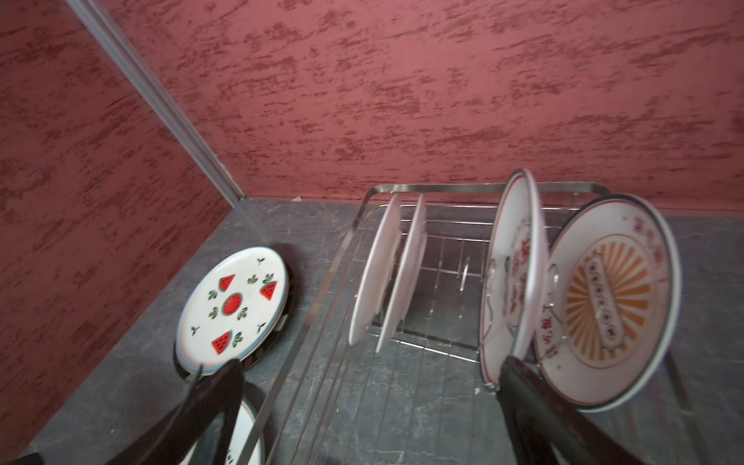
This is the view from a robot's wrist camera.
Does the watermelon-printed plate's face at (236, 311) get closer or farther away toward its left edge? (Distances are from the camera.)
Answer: farther away
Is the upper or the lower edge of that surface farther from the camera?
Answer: upper
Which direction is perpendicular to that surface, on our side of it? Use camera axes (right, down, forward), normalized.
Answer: (-0.29, -0.62, -0.73)
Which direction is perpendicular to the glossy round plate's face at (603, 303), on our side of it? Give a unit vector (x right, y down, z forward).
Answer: (-0.95, -0.27, 0.17)
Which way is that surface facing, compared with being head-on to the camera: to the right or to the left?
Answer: left
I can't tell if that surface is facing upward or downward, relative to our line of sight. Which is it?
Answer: up
